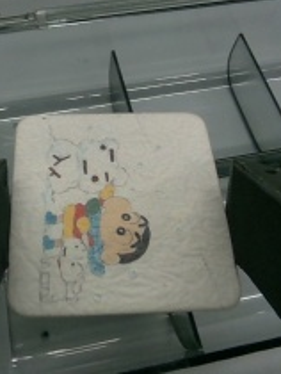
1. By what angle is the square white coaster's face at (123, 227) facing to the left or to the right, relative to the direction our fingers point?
2° to the right
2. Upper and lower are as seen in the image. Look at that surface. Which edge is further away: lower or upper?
the upper edge
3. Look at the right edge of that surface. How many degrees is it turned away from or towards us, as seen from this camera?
7° away from us
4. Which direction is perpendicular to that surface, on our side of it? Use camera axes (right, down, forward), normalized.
x=0.15, y=-0.33, z=-0.93
